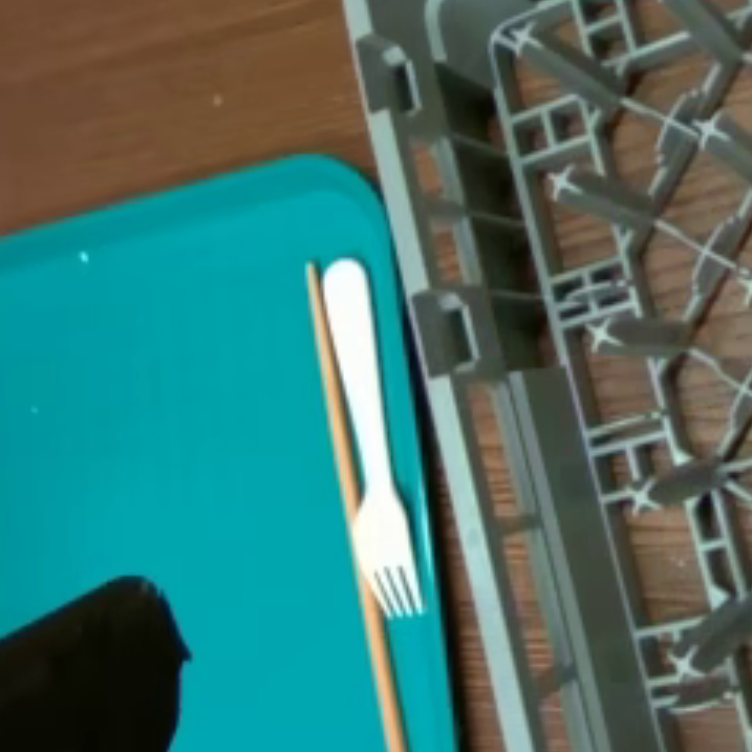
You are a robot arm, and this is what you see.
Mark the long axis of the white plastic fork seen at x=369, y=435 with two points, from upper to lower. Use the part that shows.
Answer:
x=343, y=259 and x=396, y=618
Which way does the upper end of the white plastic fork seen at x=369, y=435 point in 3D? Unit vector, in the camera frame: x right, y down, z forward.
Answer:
(-0.15, -0.98, 0.13)
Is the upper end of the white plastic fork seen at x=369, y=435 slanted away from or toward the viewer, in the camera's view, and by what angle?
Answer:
away from the viewer by 4 degrees
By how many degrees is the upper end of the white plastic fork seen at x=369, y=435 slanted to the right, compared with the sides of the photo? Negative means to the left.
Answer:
-8
